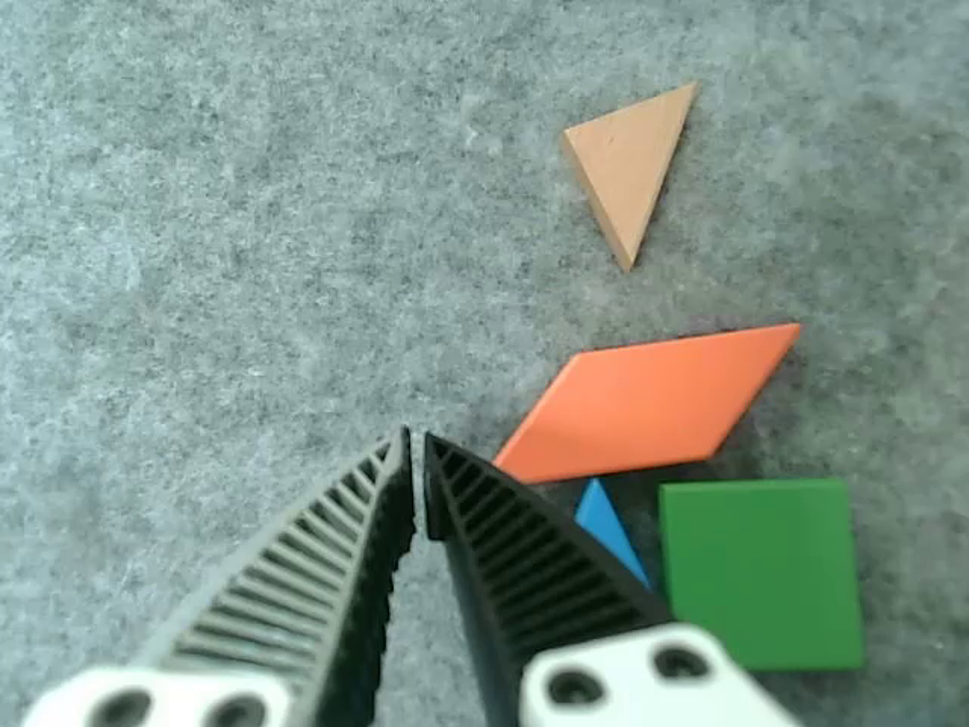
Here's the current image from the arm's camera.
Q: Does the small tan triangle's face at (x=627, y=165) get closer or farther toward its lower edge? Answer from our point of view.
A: closer
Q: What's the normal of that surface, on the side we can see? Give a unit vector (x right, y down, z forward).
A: [-0.05, -0.20, -0.98]
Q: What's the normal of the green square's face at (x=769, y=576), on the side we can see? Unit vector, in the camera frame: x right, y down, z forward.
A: [-0.06, -0.18, -0.98]
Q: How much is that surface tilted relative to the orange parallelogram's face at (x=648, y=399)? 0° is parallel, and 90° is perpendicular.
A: 4°
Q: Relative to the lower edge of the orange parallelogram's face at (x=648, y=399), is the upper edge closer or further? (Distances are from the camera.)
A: further
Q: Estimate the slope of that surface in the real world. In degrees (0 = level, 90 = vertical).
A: 5°
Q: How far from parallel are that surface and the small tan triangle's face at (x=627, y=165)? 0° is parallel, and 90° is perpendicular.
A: 3°
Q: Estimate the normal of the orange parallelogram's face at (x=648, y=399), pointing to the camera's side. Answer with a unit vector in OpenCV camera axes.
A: [-0.09, -0.24, -0.97]
